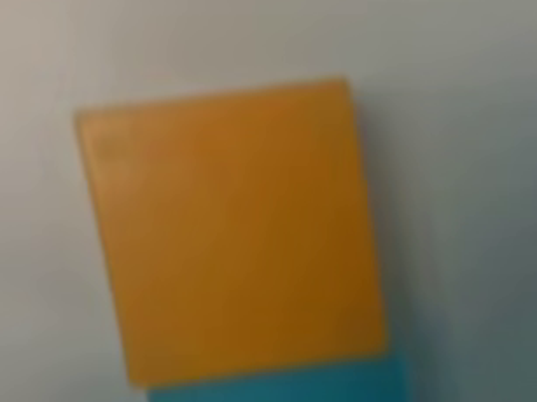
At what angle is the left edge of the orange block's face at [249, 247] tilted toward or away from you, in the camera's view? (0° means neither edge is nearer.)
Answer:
3° toward me
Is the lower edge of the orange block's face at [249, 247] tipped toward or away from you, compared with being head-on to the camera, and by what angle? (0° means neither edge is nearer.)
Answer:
4° away from me
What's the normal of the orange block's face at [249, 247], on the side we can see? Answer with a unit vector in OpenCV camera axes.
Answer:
(0.07, 0.03, -1.00)
